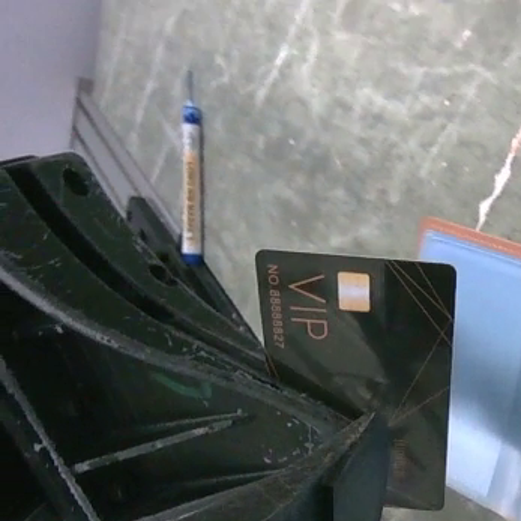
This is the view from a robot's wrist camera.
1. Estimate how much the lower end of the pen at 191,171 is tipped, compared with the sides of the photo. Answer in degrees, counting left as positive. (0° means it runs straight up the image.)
0
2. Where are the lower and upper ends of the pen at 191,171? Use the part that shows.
192,264 and 191,71
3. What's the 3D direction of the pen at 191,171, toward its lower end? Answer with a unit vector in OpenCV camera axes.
x=-0.03, y=1.00, z=-0.02
